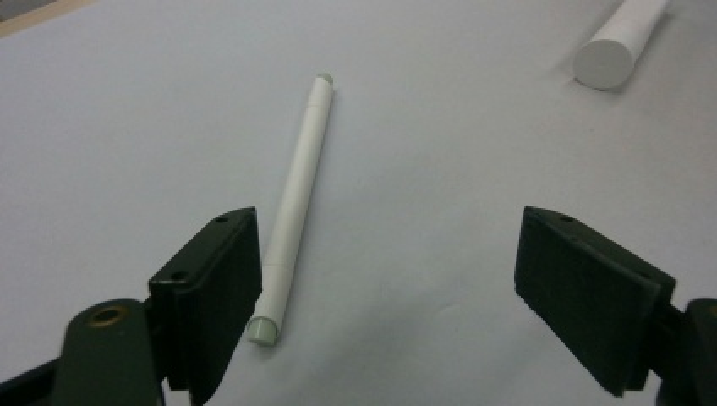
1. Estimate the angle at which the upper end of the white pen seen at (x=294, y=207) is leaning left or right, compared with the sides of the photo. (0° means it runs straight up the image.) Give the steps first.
Ends: upper (x=327, y=74); lower (x=261, y=345)
Result: 14° right
